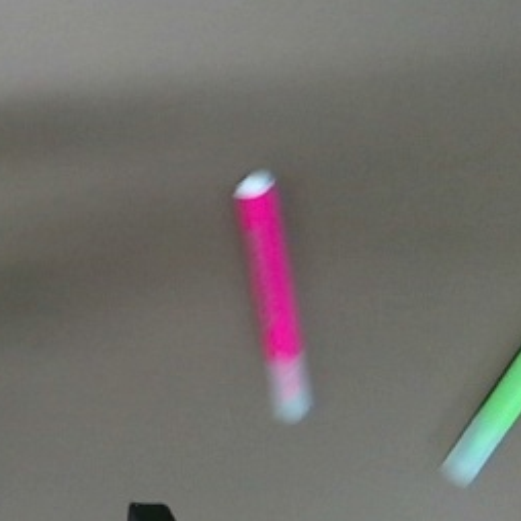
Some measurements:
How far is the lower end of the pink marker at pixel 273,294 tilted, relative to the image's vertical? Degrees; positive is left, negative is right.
-11
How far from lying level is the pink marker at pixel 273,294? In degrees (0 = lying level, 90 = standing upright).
1°
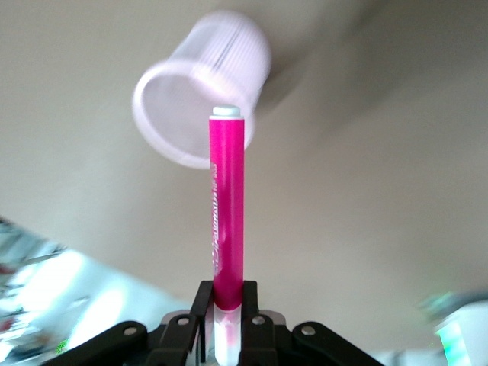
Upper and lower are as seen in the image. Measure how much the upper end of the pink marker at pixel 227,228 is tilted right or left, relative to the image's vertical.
1° left
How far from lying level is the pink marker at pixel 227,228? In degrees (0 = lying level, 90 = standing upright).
33°
